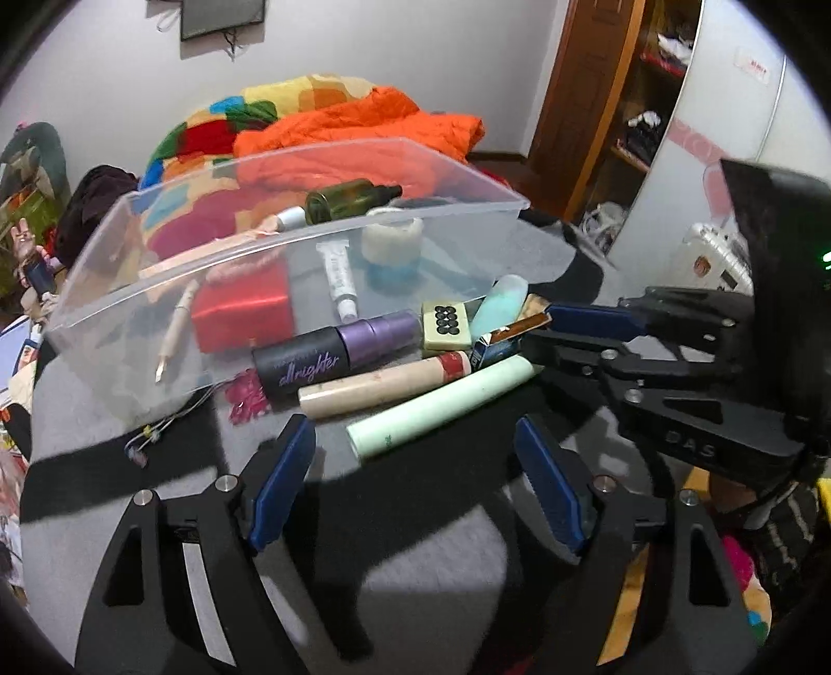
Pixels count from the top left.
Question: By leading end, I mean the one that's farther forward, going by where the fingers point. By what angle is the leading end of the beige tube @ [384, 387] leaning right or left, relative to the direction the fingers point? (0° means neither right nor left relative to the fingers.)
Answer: right by 70°

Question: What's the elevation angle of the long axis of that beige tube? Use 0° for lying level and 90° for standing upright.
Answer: 1°

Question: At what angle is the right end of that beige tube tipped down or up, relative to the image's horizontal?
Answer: up by 15°

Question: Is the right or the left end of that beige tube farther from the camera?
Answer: right

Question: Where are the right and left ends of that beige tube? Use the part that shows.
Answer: [468, 363] and [300, 408]

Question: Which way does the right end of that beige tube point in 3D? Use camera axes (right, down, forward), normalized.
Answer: (0.93, -0.22, 0.30)

